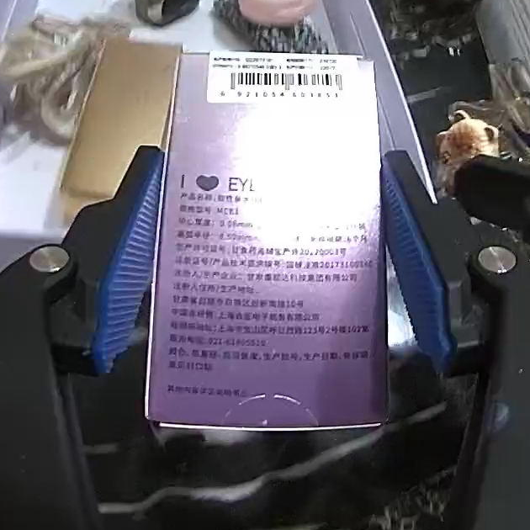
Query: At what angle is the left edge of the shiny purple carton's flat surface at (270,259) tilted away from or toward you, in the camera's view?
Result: Toward by 4°.
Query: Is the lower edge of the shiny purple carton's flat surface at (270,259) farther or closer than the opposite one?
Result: Closer.
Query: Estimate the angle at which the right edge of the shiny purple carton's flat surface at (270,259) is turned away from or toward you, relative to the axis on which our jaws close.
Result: Away by 2°.
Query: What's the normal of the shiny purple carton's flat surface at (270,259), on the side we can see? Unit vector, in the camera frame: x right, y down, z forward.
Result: x=0.05, y=-0.14, z=-0.99
